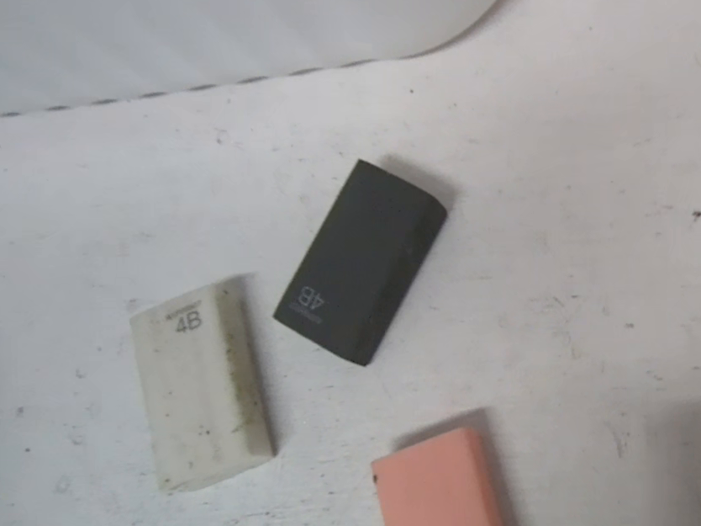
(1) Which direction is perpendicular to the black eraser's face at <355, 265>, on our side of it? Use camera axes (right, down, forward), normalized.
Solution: [-0.45, -0.31, -0.84]
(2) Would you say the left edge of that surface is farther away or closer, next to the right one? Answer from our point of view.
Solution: Farther away
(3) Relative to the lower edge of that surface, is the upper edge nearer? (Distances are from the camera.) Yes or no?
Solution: No
